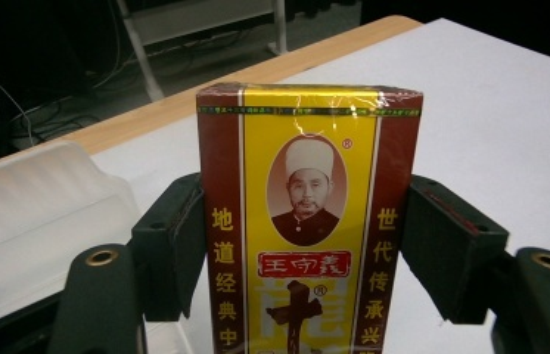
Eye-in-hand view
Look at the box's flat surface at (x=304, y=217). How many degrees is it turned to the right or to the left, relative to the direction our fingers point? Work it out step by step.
Normal (right, down, forward): [0.02, 0.28, -0.96]
Fingers: [-0.01, -0.30, 0.95]
Result: 0°
